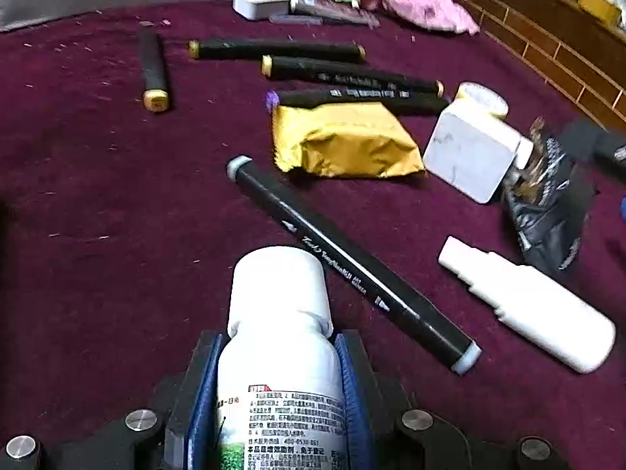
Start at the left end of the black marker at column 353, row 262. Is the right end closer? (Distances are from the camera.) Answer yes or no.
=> yes
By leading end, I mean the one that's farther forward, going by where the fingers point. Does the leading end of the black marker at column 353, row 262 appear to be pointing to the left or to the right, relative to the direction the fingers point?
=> left
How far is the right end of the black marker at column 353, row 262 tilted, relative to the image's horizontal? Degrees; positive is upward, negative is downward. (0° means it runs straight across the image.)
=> -40
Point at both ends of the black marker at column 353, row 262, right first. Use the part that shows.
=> column 473, row 364 and column 229, row 162
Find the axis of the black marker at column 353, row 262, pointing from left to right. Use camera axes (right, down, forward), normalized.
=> (0.72, 0.59, -0.36)
